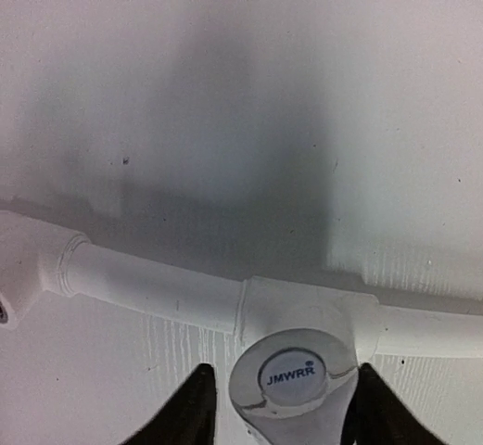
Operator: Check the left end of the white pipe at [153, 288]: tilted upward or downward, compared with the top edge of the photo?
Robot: up
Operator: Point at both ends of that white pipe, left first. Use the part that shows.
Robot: [69, 260] and [237, 311]
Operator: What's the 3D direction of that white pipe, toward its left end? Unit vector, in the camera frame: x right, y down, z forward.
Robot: x=-0.97, y=-0.24, z=0.07
